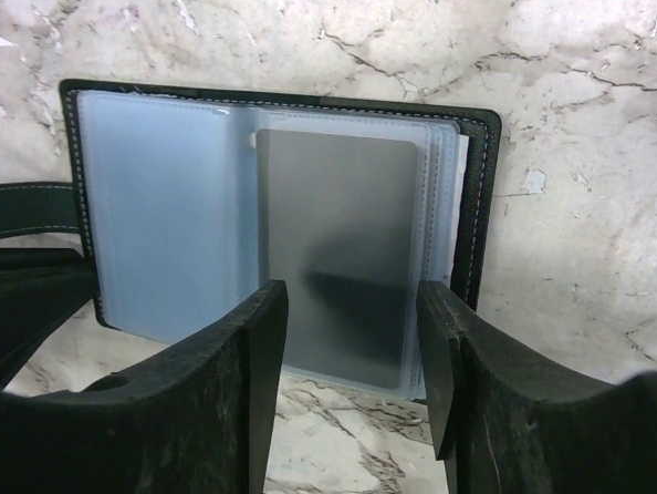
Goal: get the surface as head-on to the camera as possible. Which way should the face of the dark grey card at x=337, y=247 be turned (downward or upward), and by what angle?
turn it up by 18 deg
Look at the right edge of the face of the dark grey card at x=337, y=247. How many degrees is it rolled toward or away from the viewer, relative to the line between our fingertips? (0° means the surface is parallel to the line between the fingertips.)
toward by 15 deg
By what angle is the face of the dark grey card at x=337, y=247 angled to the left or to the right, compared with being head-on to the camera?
left by 20 deg
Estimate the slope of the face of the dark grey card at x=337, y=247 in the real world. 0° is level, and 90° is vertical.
1 deg
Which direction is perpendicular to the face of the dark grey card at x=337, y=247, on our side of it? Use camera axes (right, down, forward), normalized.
[-0.34, 0.30, -0.89]
